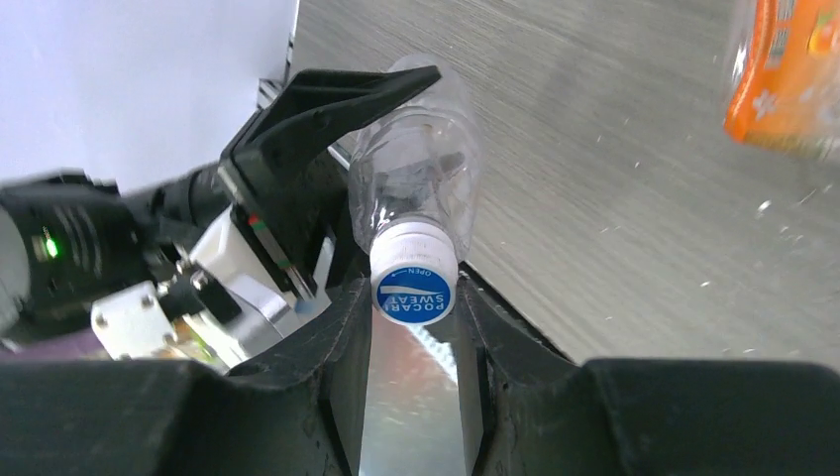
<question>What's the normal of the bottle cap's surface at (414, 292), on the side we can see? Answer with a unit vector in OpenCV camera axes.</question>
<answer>(0.00, 0.50, -0.86)</answer>
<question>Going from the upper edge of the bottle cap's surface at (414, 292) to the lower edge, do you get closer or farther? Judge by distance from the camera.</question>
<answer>Farther</answer>
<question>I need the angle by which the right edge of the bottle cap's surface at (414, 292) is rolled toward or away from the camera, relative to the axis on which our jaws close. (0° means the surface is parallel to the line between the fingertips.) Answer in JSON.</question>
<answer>{"direction": "away", "degrees": 1}</answer>
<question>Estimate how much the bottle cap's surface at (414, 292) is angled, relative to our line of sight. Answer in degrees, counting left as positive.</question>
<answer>1</answer>
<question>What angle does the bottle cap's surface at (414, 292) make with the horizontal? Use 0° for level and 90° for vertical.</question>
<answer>48 degrees</answer>
